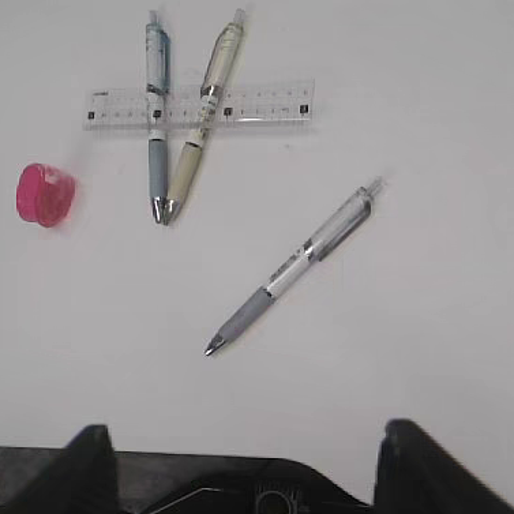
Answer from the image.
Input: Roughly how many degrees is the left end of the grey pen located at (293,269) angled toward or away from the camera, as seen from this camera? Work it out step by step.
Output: Ends: left (205,354); right (385,182)
Axis, right to left (right, down, forward): (-0.71, 0.70, 0.07)
Result: 2° away from the camera
